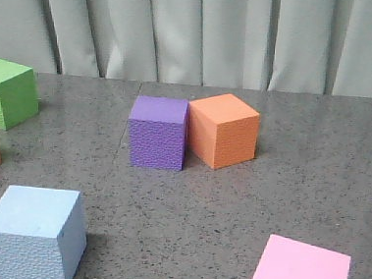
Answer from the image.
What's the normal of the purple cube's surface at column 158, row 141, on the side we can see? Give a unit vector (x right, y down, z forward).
(-0.14, 0.47, -0.87)
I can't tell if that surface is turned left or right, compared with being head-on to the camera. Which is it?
left
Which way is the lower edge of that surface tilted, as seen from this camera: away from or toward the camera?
away
